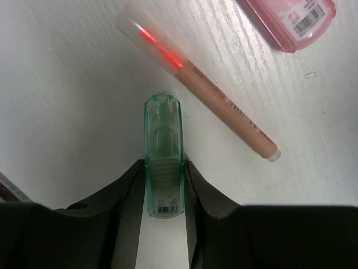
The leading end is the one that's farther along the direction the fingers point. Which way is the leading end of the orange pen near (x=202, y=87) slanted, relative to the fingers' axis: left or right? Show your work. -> Ends: left (x=121, y=11); right (x=277, y=159)
Axis, right to left (right, down, forward): x=-0.74, y=-0.62, z=-0.27
Fingers: x=0.00, y=-0.76, z=0.65
Result: Left
